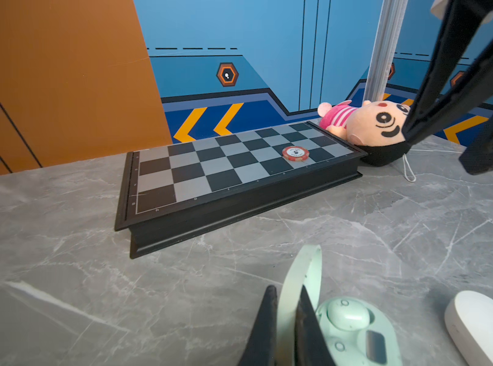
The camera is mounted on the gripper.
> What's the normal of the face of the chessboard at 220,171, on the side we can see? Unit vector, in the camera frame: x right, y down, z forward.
(-0.08, -0.83, -0.56)
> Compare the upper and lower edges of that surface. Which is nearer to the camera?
The lower edge.
